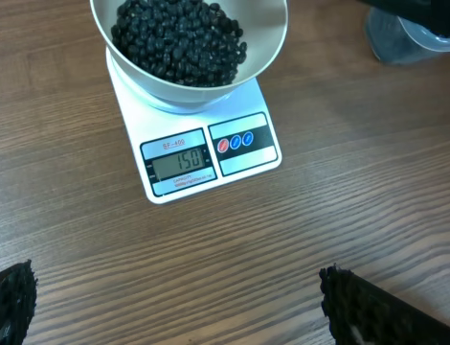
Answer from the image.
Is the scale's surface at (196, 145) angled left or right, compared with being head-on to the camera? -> Right.
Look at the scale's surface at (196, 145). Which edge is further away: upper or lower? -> Upper.
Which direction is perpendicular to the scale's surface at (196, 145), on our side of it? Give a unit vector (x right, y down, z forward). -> (0.33, -0.09, -0.94)
